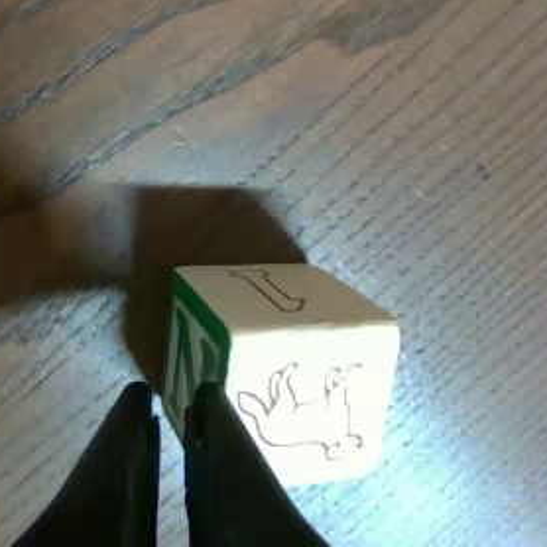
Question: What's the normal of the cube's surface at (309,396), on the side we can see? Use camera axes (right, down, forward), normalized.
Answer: x=0.41, y=0.31, z=-0.86

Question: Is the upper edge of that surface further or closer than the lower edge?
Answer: closer

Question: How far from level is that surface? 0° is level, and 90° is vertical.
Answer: 3 deg

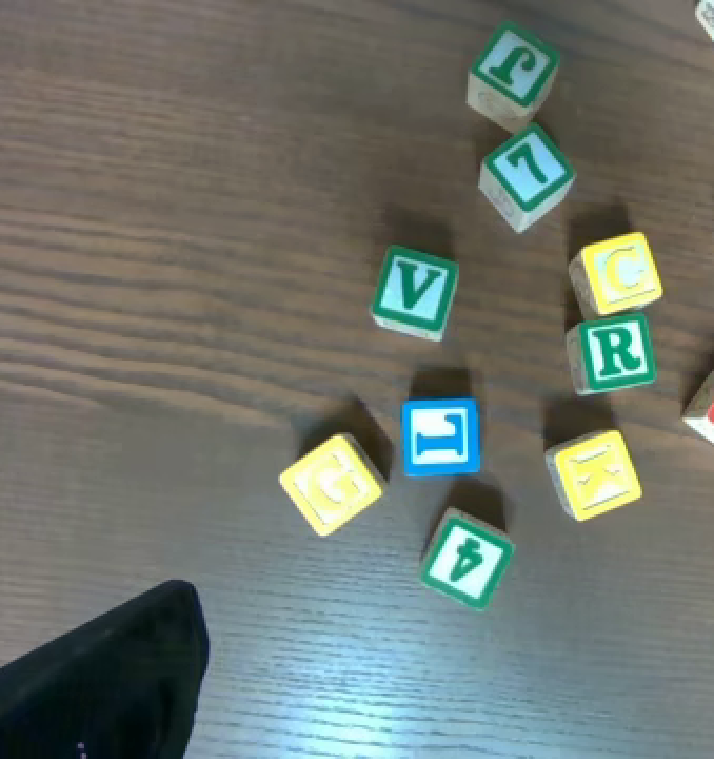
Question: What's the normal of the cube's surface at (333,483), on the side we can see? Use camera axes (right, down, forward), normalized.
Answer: x=-0.12, y=-0.05, z=-0.99

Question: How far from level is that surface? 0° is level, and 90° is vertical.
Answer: 1 deg

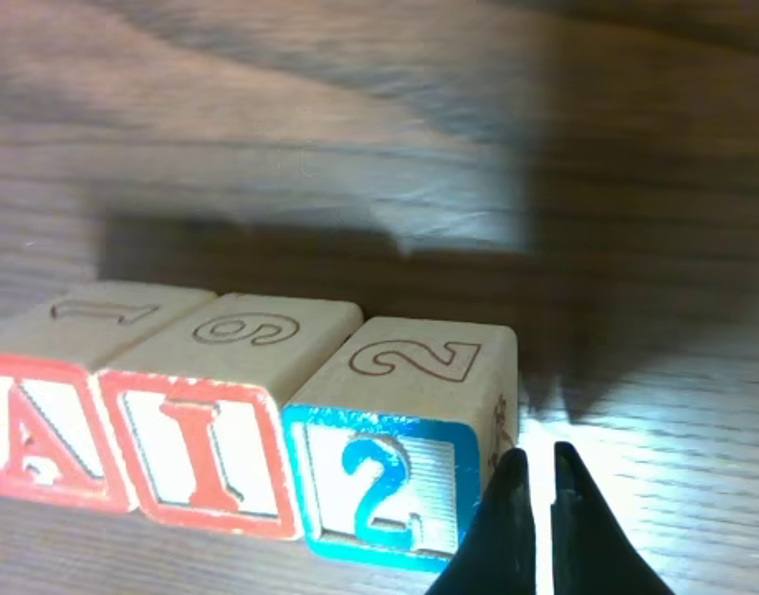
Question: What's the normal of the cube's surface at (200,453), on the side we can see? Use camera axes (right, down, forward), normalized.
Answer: x=-0.38, y=0.32, z=-0.87

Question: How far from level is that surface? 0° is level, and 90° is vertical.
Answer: 4 deg

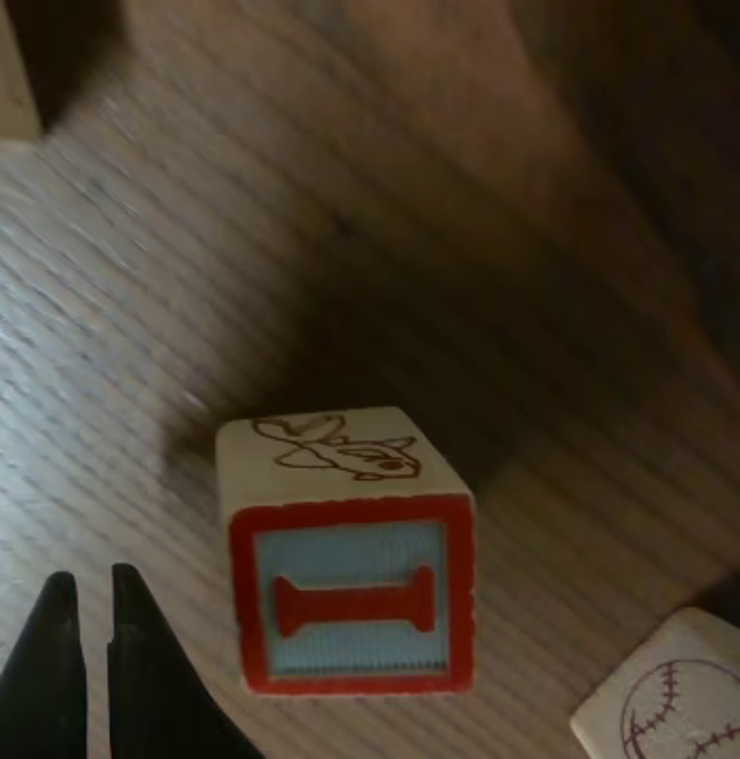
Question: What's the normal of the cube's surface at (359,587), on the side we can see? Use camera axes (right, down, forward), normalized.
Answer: x=0.26, y=0.15, z=-0.96

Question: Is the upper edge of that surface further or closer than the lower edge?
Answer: closer

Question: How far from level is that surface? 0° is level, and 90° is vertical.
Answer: 9 deg

